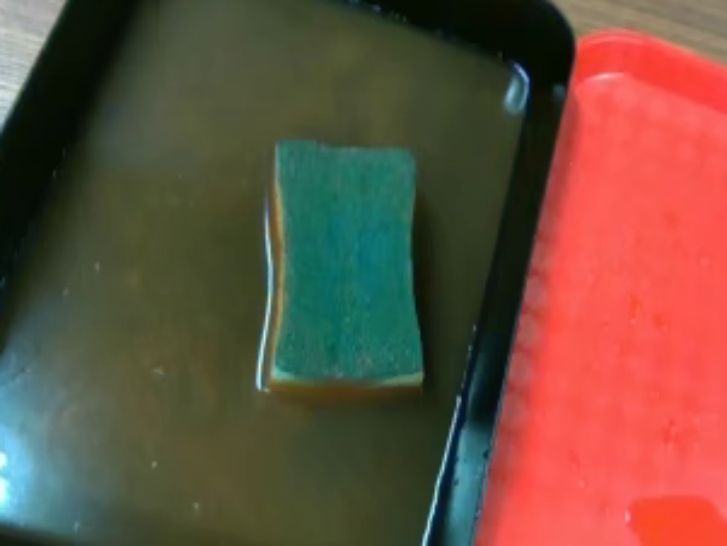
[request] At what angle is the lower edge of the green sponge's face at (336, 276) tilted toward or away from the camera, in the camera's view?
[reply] 21° toward
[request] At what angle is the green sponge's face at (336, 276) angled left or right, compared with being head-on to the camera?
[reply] 6° right
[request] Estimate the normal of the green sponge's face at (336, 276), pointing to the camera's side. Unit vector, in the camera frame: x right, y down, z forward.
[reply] x=0.13, y=-0.36, z=-0.92
